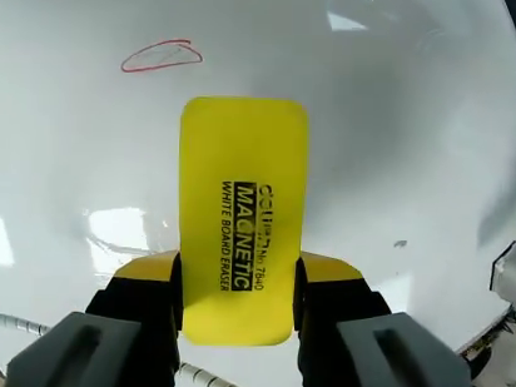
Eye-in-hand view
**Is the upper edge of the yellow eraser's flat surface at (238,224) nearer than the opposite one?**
yes

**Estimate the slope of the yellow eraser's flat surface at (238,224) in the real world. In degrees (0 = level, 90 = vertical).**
3 deg

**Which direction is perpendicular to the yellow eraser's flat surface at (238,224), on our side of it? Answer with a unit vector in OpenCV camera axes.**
[0.14, 0.11, -0.98]

